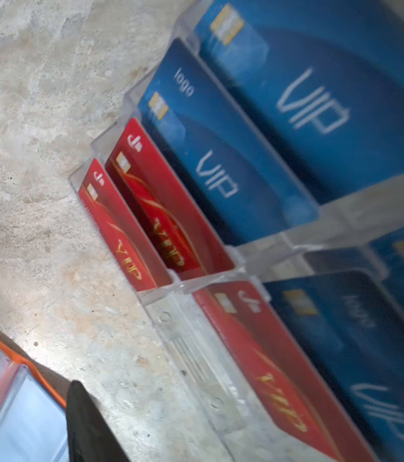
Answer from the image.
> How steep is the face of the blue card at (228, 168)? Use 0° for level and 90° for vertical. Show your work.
Normal (right, down, forward): [-0.51, 0.34, -0.79]
Up: [0.17, -0.05, -0.98]
Result: 48 degrees
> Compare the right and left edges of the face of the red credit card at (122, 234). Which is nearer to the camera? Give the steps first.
Normal (right, down, forward): [-0.65, 0.43, -0.63]
Result: The right edge
